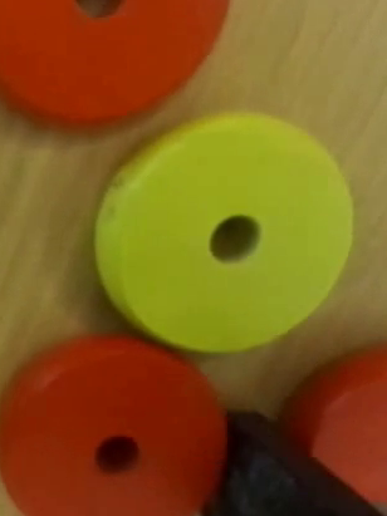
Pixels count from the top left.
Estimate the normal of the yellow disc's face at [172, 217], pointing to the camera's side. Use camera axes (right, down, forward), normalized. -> x=0.35, y=0.29, z=-0.89
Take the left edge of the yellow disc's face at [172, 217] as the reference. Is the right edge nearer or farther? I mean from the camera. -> Farther.
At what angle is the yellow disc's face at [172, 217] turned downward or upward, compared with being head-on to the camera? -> Downward by 15°.
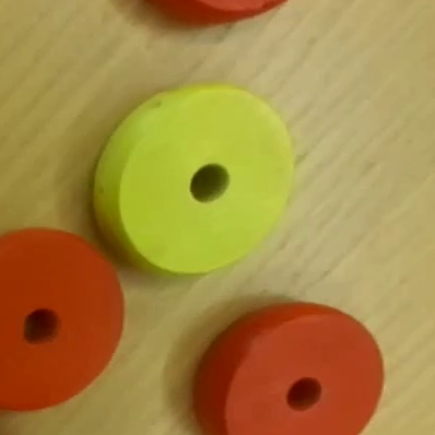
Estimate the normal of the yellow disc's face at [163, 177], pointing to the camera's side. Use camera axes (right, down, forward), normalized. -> x=0.56, y=0.14, z=-0.82
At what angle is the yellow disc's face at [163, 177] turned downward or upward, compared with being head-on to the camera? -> Downward by 6°.
